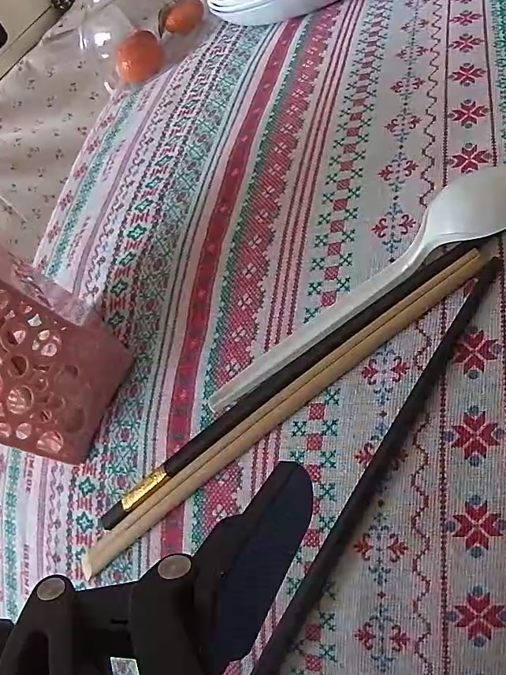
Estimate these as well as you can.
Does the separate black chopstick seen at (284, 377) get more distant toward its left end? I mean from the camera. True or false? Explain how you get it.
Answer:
Ends: left (100, 526); right (482, 236)
Axis, right to left (right, down, forward): [-0.77, 0.58, 0.28]
Result: True.
